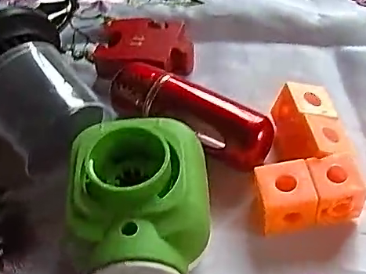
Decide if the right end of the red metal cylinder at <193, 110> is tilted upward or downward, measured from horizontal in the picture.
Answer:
downward
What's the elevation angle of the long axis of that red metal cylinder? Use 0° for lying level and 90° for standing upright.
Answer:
4 degrees
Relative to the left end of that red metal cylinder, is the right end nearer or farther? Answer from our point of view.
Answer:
nearer
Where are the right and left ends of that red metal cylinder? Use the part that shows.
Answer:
<269, 151> and <116, 72>
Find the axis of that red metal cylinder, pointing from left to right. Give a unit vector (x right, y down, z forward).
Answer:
(0.82, 0.45, -0.35)
